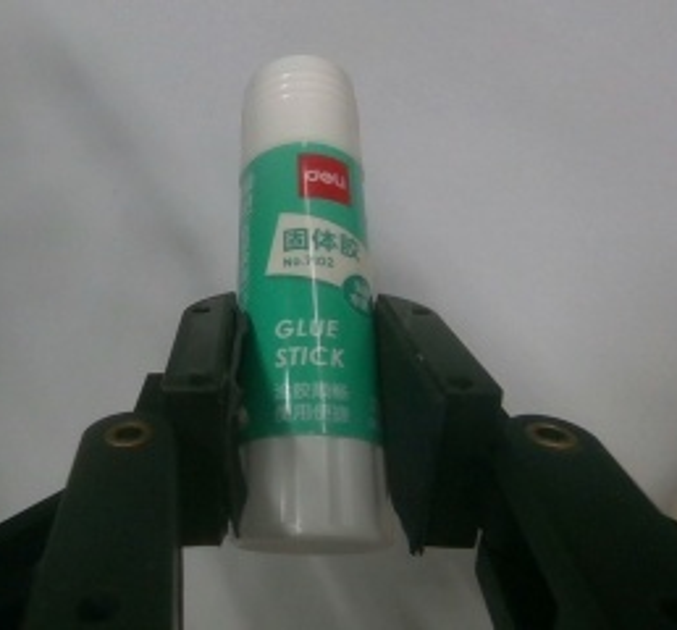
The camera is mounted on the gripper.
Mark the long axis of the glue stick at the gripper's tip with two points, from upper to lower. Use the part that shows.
(293, 56) and (319, 552)
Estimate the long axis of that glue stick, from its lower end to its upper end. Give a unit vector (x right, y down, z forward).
x=-0.07, y=-0.90, z=0.42
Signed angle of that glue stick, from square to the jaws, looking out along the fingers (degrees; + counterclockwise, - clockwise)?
0
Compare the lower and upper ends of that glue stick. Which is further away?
upper
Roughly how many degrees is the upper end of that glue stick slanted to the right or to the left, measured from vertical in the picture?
3° left
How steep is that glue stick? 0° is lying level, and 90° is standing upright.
5°
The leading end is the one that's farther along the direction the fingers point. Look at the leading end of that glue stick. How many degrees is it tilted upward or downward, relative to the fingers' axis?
47° up
